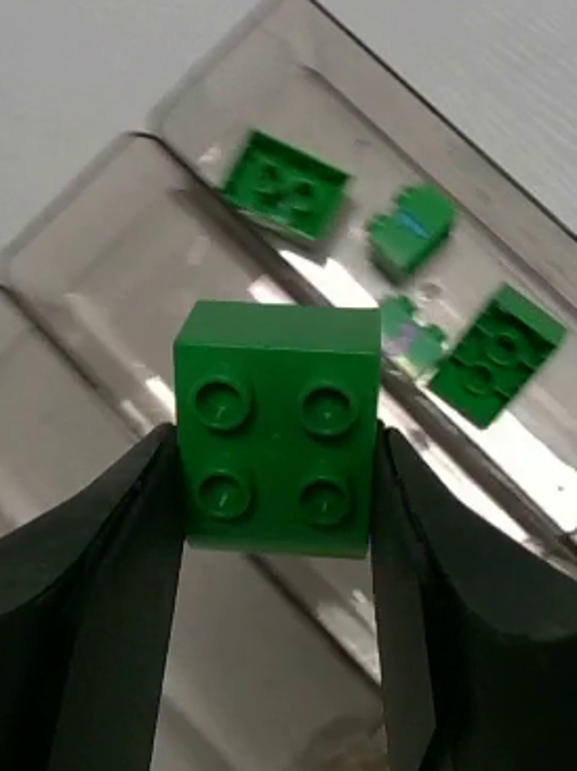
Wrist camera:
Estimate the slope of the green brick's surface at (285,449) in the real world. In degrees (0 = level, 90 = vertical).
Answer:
25 degrees.
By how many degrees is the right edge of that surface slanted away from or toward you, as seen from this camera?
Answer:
5 degrees toward.
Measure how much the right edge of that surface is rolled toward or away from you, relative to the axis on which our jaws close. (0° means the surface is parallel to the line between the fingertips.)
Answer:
2 degrees toward.
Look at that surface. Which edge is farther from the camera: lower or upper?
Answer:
Lower.
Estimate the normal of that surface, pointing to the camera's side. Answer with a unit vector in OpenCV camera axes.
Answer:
[-0.07, 0.35, -0.93]
